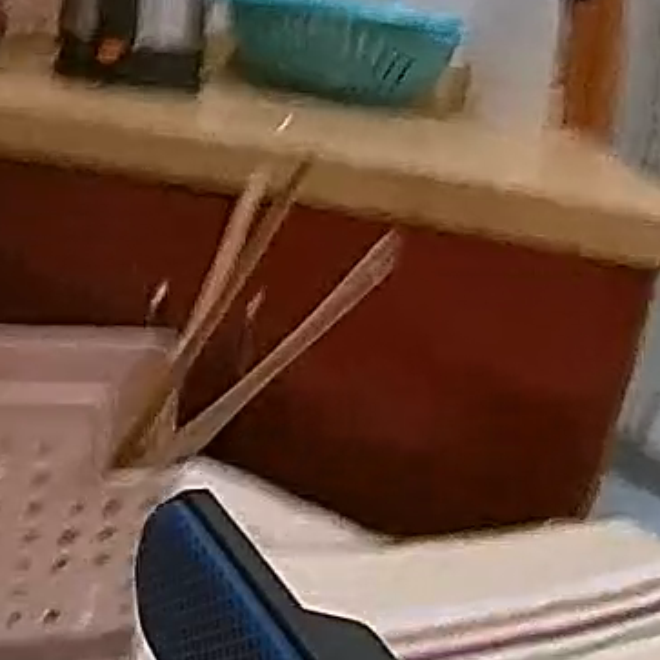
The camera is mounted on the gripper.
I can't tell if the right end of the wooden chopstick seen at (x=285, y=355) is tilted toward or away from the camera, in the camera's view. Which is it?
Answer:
toward
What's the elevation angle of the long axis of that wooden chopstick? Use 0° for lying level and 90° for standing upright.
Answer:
56°
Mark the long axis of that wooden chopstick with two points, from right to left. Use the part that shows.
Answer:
(x=402, y=238) and (x=162, y=467)
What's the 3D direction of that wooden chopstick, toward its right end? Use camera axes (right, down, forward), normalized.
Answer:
[0.72, -0.66, -0.21]
